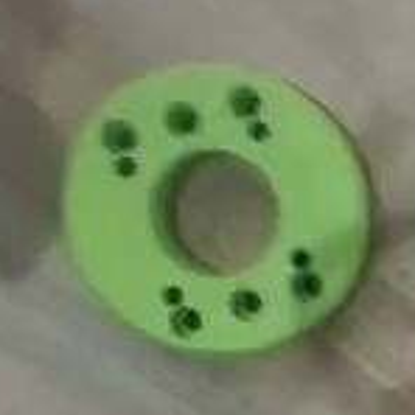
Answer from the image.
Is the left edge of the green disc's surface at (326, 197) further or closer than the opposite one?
Further
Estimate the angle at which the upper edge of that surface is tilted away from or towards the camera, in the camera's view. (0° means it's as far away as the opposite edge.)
1° away
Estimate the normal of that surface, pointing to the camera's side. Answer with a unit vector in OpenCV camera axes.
x=-0.25, y=-0.01, z=-0.97
